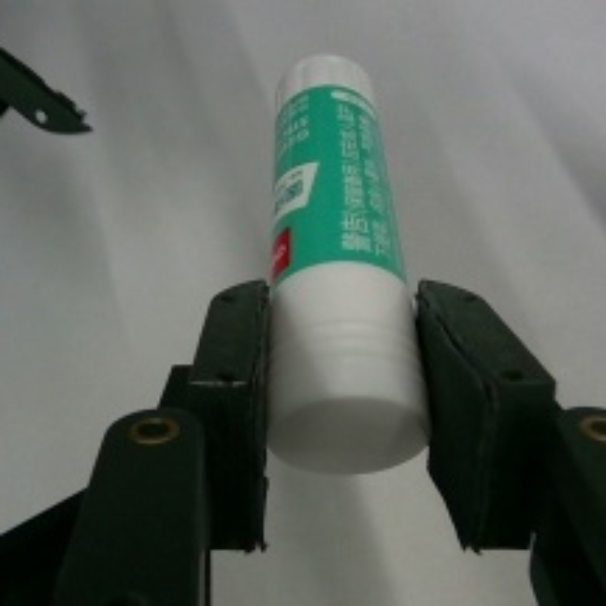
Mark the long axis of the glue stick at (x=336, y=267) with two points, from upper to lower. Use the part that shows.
(x=317, y=57) and (x=354, y=473)
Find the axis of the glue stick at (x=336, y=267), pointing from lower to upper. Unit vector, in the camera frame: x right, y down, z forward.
[-0.03, -0.79, 0.62]
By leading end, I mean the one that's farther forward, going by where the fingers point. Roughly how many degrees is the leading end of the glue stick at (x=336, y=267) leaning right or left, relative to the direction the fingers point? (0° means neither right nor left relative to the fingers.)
left by 1 degree
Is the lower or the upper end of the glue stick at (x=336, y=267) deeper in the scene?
upper
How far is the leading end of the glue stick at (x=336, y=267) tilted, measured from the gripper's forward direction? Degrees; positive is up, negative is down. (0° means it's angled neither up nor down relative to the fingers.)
33
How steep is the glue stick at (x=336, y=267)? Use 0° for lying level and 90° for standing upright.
14 degrees
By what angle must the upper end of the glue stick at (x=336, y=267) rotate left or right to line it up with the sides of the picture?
turn it right by 5 degrees
